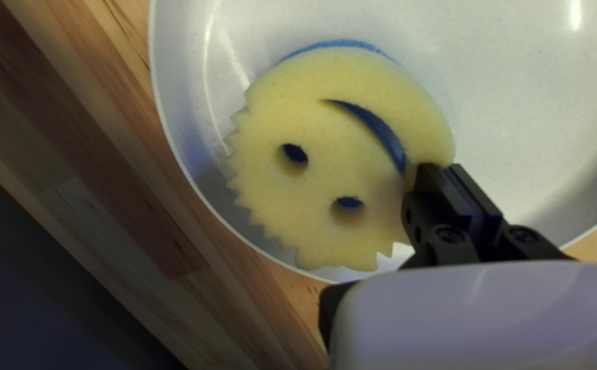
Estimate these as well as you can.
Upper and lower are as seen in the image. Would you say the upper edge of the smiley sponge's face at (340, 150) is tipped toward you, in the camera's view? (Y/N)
Y
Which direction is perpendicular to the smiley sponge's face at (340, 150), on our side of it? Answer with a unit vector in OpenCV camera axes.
[-0.16, 0.51, -0.85]
